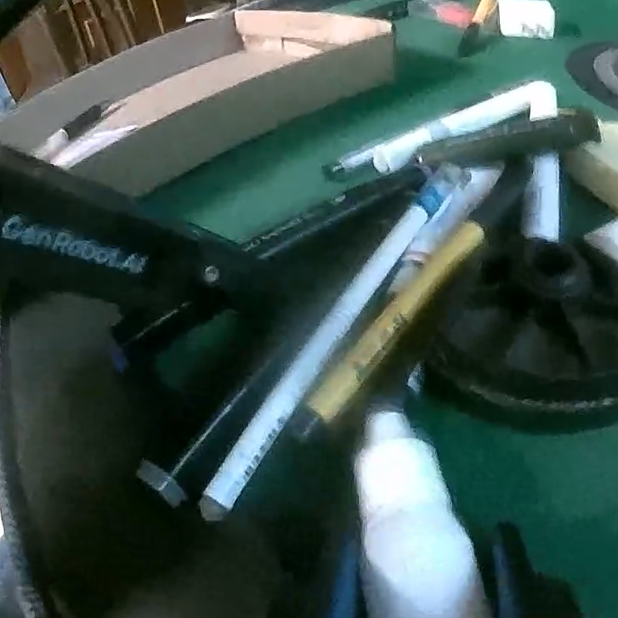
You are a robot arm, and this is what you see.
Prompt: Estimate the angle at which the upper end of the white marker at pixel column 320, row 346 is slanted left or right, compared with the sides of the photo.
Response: Right by 35 deg.

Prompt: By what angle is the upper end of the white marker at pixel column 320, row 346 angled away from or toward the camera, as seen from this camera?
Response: Away by 31 deg.

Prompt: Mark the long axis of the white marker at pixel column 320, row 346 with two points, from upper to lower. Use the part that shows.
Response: column 445, row 181 and column 206, row 519

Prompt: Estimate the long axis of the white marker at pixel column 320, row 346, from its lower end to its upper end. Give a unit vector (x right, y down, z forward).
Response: x=0.53, y=-0.69, z=0.49

